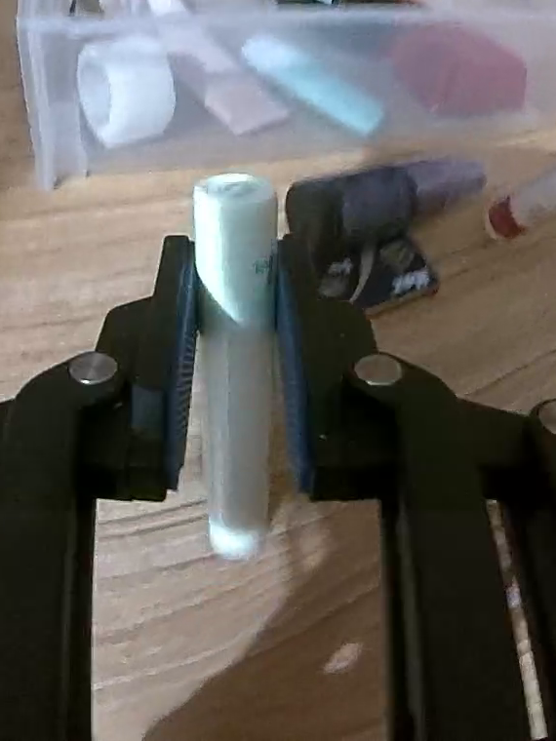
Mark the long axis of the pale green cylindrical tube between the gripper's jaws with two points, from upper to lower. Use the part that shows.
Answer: 239,174 and 236,558
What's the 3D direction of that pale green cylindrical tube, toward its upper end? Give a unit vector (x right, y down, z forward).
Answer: x=0.03, y=-0.81, z=-0.59
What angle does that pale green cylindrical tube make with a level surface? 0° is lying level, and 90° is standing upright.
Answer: 57 degrees.
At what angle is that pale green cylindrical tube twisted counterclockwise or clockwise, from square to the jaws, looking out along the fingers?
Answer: 0 degrees.
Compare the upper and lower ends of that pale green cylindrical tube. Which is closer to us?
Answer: The upper end.
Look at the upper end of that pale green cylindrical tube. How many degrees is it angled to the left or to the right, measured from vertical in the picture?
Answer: 0 degrees.
